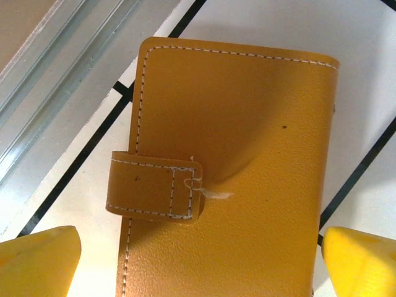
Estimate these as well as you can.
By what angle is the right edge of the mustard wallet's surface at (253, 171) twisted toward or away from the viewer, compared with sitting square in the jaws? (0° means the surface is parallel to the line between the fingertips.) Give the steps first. Normal (right, down, forward): x=0.01, y=0.03, z=-1.00
Line between the fingertips: x=1.00, y=0.00, z=0.00
Result: 1° away
